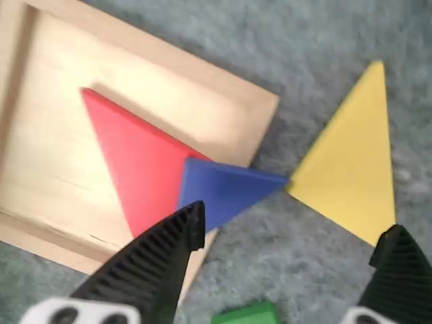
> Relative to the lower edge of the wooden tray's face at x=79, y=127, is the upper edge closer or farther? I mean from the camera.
closer
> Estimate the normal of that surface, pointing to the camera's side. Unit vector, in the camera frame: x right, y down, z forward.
(-0.02, 0.25, -0.97)
